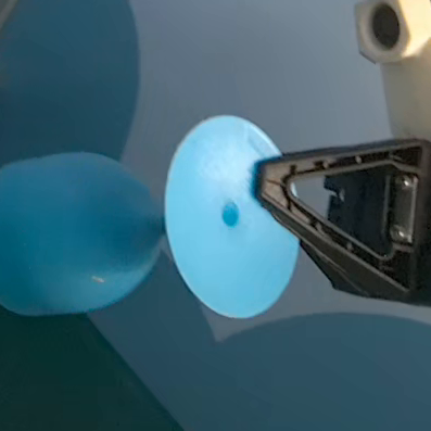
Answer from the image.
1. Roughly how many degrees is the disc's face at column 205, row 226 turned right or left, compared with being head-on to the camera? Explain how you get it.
Normal (right, down, forward): x=0.62, y=-0.05, z=-0.78
Result: right by 38 degrees
